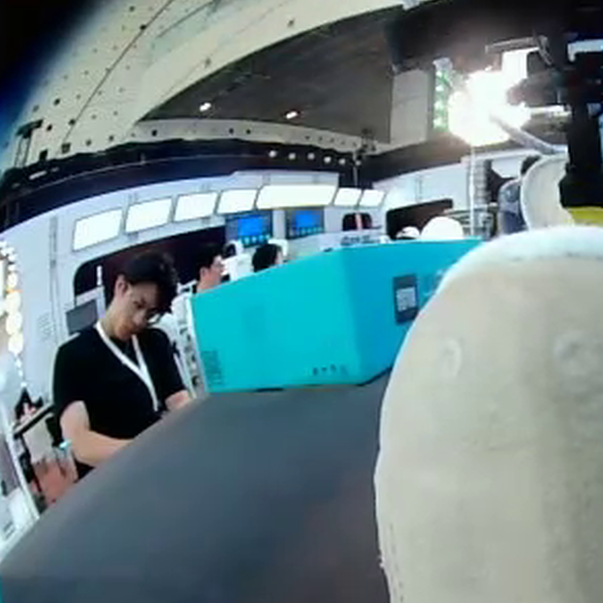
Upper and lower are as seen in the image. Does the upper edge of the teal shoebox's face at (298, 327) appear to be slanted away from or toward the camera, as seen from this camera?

toward

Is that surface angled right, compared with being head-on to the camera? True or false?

false

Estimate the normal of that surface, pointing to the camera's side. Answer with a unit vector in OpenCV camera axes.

[-0.67, 0.19, -0.72]

